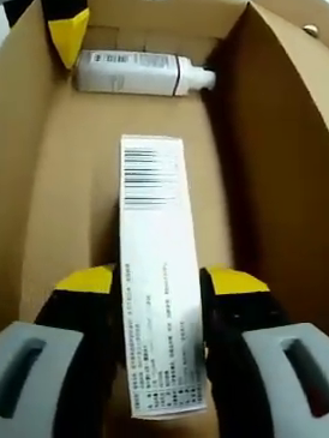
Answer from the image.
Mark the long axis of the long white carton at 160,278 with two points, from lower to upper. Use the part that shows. 174,418 and 146,133
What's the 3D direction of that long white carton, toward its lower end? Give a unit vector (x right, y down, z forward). [0.11, 0.96, -0.26]
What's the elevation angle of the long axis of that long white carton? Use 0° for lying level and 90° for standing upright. 1°
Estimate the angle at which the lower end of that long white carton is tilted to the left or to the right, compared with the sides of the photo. right by 6°
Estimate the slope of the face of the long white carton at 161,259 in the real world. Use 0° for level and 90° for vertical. 1°
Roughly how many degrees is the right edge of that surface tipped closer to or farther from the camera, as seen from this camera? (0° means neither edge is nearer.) farther by 10°
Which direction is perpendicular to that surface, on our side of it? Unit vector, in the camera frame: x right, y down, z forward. [0.18, -0.27, -0.95]
